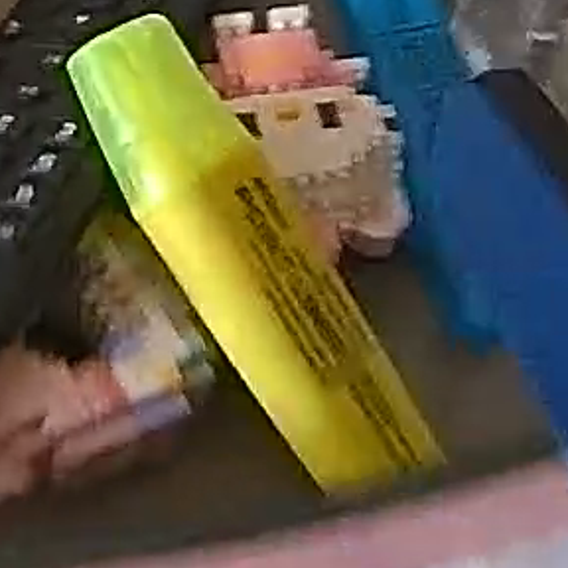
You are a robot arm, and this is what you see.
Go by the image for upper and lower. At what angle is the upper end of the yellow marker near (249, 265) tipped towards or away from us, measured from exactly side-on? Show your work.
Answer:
Ends: upper (103, 34); lower (394, 492)
Axis, lower to upper (right, down, forward): x=-0.53, y=-0.84, z=-0.10
Result: 4 degrees towards us.
